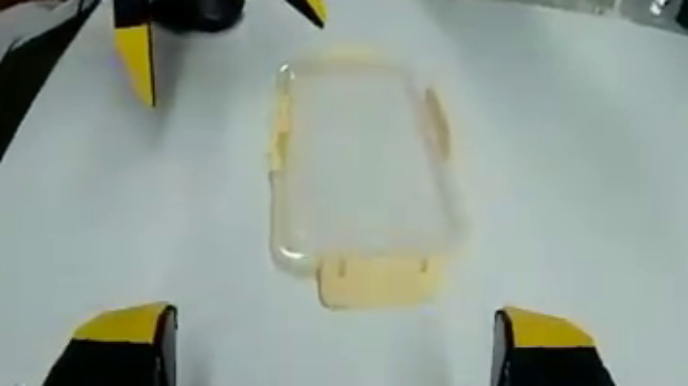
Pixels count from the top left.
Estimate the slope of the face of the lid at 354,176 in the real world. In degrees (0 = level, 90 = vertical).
0°
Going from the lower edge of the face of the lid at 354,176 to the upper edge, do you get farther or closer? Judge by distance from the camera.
farther
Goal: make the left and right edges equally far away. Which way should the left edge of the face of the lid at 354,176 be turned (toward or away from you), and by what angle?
turn it 8° away from me
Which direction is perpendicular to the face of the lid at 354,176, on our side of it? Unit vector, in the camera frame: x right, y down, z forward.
[0.09, -0.61, -0.79]
